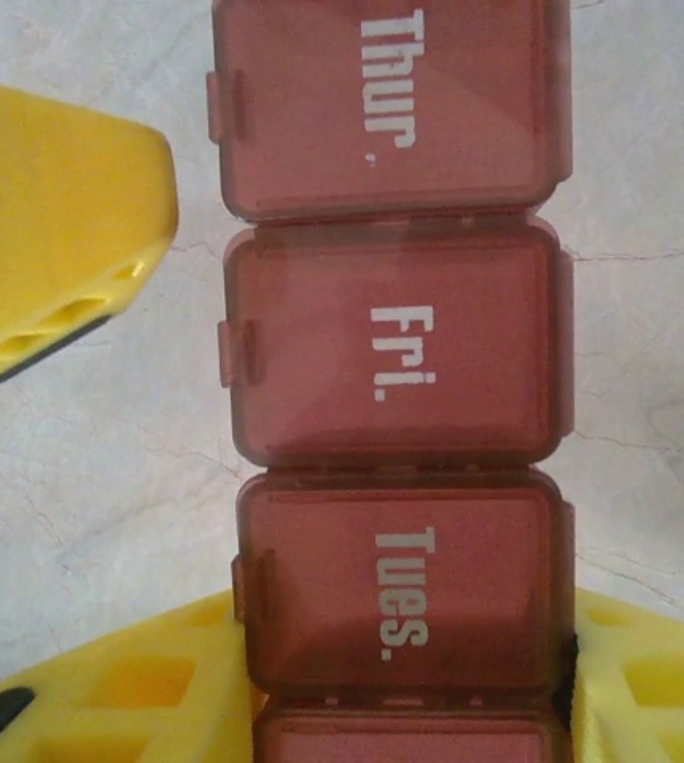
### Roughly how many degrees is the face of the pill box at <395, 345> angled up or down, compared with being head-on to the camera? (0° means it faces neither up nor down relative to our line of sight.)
down by 1°

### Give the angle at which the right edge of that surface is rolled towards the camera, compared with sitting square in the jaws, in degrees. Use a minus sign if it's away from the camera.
6

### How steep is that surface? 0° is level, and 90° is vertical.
29°

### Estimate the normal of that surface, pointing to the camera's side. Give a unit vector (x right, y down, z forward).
[-0.20, 0.08, -0.98]

